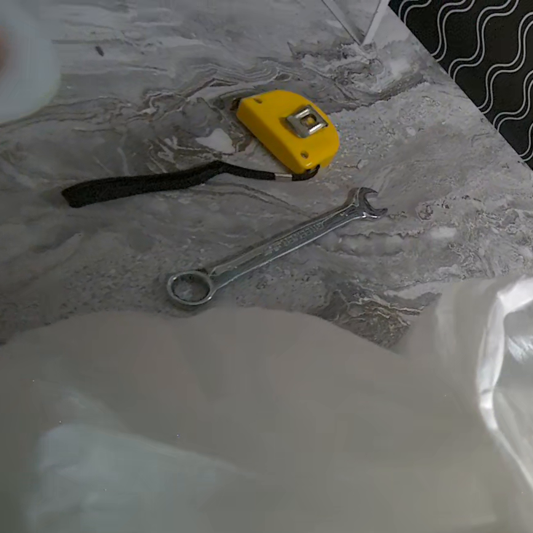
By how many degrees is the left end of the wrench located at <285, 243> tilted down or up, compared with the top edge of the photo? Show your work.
Ends: left <171, 298>; right <379, 197>
Result: 26 degrees down
